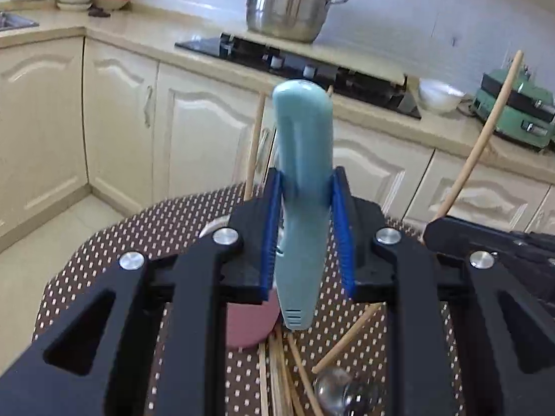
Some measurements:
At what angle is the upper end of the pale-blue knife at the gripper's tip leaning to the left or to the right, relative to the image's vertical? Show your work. Ends: upper 309,80; lower 297,331
Result: Right by 3°.
